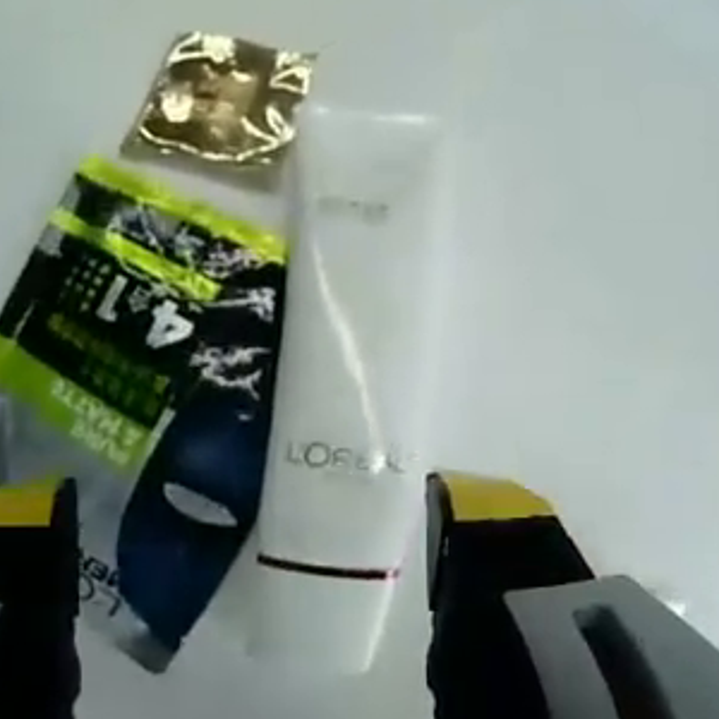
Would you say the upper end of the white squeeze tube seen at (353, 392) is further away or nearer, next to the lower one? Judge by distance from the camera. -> Further away
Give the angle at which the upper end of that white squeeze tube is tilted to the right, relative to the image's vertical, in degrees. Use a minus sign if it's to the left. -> 6
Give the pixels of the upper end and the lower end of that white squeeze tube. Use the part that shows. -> (370, 108) and (309, 670)
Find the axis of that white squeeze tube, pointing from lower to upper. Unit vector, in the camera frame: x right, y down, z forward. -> x=0.08, y=-0.95, z=0.31
